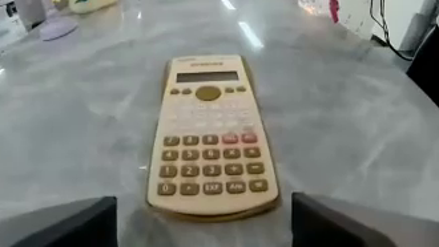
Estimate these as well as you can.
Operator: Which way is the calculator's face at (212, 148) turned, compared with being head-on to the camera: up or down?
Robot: up
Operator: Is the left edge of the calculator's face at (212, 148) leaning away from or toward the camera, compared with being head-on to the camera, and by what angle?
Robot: toward by 1 deg
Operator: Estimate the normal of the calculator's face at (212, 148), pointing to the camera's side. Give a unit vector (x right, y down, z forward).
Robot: (0.04, -0.66, -0.75)
